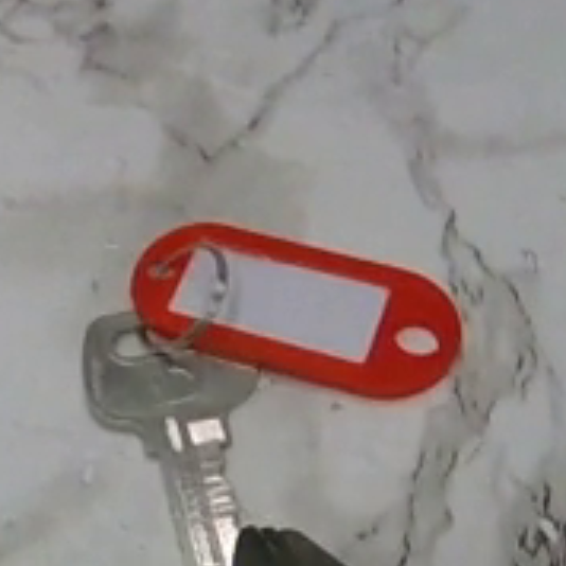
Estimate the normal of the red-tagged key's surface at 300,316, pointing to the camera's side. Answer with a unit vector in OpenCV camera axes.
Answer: x=-0.02, y=-0.59, z=-0.81
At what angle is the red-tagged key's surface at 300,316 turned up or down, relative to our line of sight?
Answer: up by 35°
